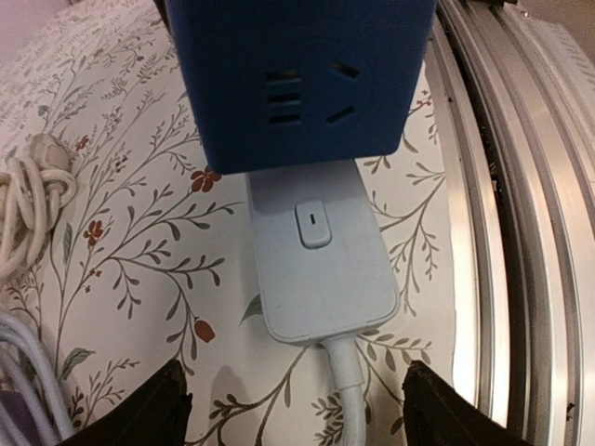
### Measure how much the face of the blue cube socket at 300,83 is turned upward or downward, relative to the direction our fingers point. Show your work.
Normal (right, down, forward): [0.15, 0.83, -0.54]
Fingers: [0.00, -0.43, 0.90]
Result: 31° down.

